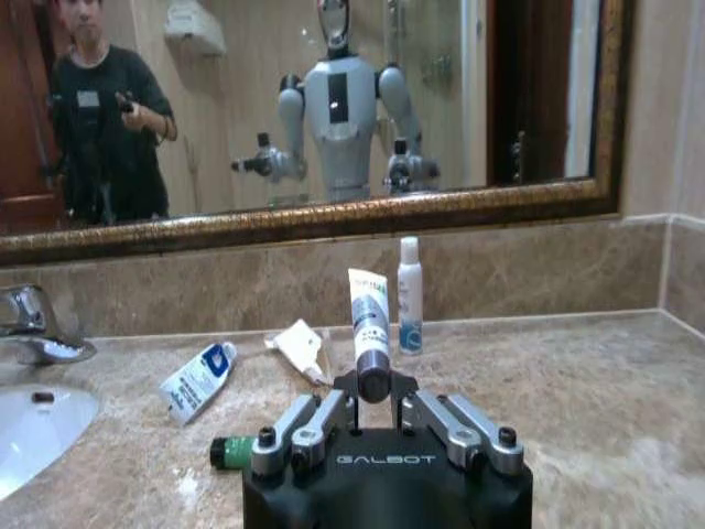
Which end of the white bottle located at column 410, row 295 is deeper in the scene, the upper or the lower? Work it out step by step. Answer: Ends: upper column 409, row 237; lower column 411, row 354
Axis, lower to upper (right, down, forward): (-0.05, -0.98, -0.17)
Result: lower
